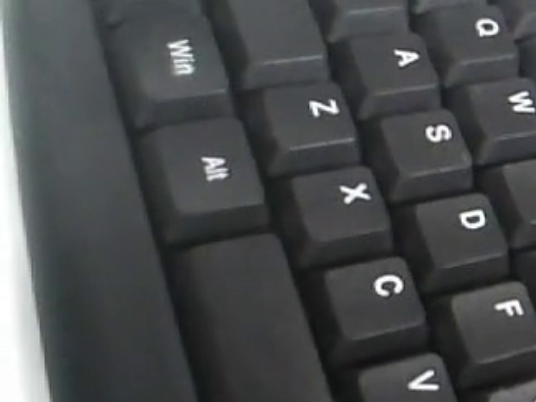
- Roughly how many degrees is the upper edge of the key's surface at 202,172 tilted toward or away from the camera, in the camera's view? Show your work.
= Normal (right, down, forward): [-0.06, -0.55, -0.84]
Result: 35 deg away.
